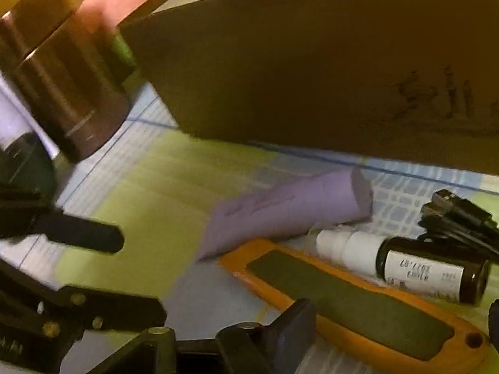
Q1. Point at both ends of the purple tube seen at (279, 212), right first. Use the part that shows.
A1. (370, 188) and (189, 236)

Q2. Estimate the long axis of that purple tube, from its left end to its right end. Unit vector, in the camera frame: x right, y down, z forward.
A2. x=0.80, y=-0.25, z=-0.54

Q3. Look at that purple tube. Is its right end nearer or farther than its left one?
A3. nearer

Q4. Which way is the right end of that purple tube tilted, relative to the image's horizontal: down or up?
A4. up

